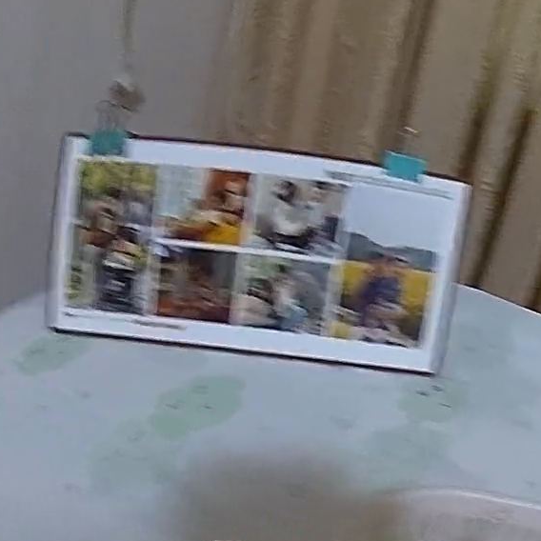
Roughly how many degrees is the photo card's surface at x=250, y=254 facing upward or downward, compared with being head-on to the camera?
4° down.
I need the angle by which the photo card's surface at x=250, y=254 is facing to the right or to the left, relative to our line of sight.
7° left.
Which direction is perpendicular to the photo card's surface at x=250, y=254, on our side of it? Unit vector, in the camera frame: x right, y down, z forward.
(-0.08, 0.10, -0.99)
